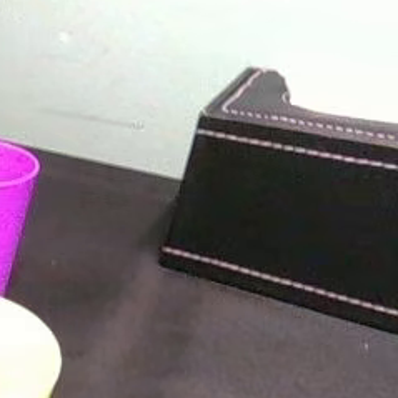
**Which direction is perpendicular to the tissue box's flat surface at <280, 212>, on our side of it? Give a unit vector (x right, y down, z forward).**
[-0.23, 0.34, -0.91]

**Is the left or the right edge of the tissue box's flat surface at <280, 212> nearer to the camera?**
Right.

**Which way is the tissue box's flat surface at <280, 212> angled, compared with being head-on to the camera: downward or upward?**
Down.

